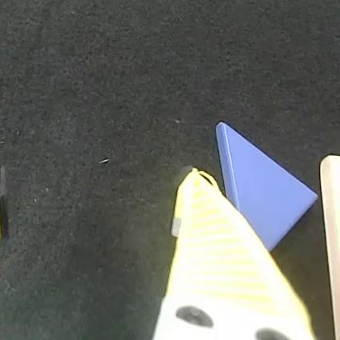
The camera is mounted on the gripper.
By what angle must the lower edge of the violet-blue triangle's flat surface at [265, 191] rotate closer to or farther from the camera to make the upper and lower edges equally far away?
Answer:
turn it 25 deg farther from the camera
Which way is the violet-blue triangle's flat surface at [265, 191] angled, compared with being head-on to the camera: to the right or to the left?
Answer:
right
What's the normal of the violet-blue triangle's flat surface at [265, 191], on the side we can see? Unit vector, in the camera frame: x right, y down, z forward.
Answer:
x=0.22, y=-0.43, z=-0.88
